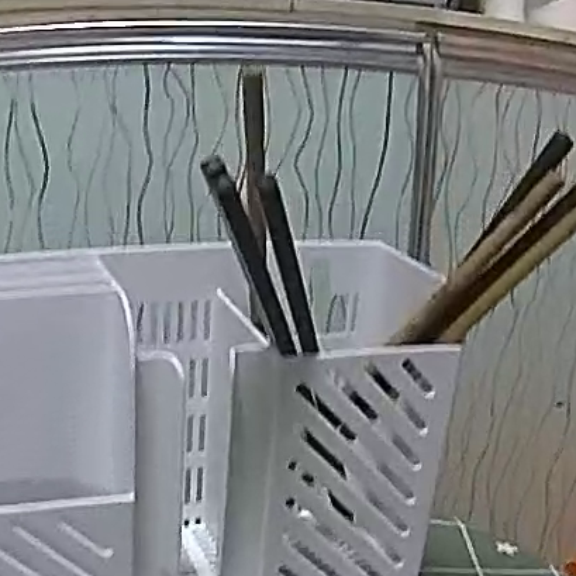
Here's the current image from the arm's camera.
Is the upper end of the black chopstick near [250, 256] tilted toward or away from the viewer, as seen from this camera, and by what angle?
45 degrees toward.

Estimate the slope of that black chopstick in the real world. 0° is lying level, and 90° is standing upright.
54 degrees.

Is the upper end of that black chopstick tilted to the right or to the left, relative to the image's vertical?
Left.

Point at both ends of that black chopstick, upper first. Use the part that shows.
[210, 156] and [289, 357]

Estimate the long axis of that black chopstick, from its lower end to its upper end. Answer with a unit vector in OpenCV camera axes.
[-0.22, -0.65, -0.73]

